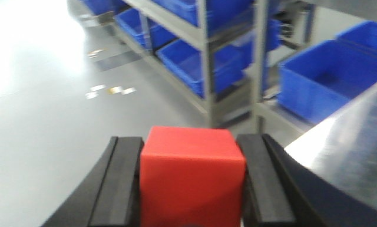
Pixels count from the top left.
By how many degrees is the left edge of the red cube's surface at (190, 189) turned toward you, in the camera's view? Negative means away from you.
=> 5
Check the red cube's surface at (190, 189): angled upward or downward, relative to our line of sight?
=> Down
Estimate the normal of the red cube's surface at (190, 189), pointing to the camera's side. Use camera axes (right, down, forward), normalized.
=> [0.07, 0.42, -0.90]
